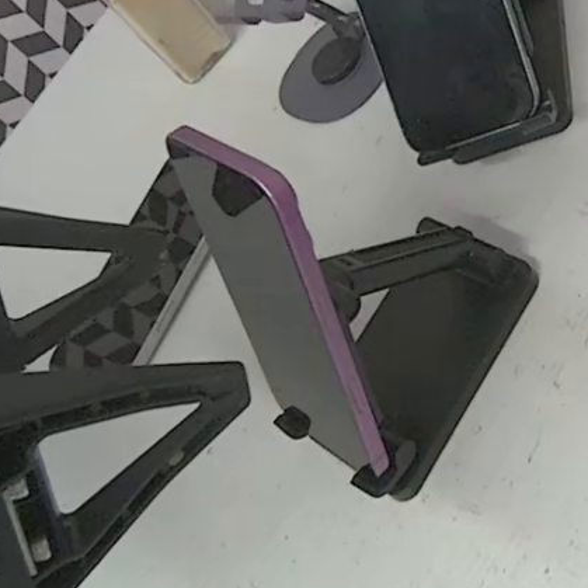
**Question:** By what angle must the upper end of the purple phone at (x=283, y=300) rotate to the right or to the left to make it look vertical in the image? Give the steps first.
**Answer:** Ends: upper (x=197, y=119); lower (x=369, y=482)
Result: Turn it 25° to the right

